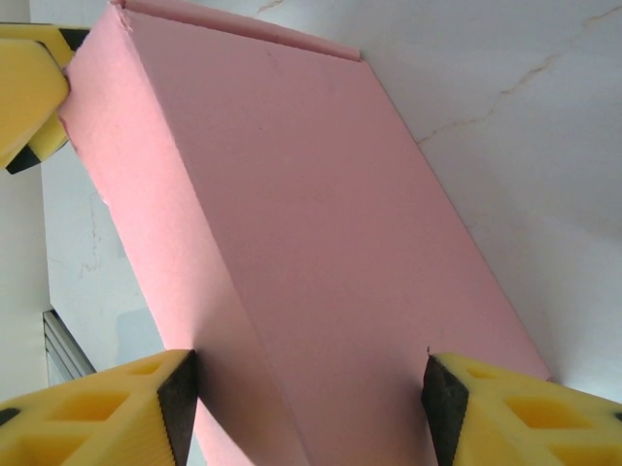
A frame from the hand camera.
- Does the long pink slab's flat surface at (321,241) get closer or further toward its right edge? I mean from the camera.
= Further.
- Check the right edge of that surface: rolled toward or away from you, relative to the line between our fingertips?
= Away.
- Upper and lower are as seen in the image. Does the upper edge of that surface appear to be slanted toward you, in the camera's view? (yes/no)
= No.
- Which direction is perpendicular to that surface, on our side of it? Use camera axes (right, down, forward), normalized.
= [0.58, -0.43, -0.69]
